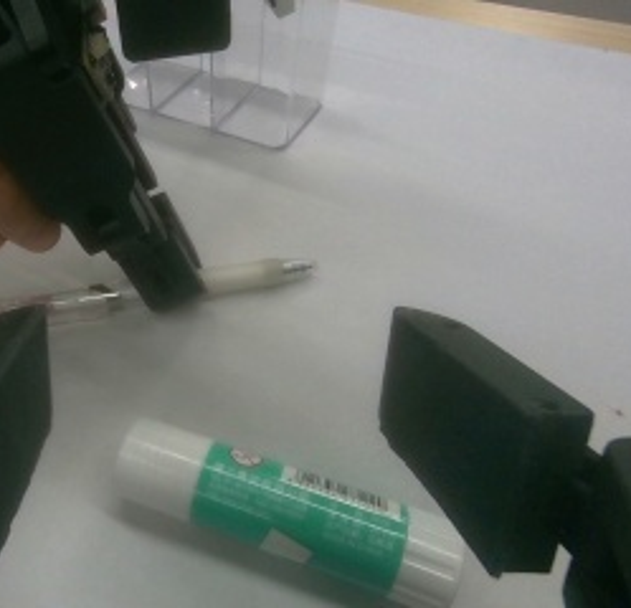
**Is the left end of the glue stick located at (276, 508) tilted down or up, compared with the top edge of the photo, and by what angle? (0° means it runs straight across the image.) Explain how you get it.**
Ends: left (121, 450); right (459, 576)
Result: up by 20°

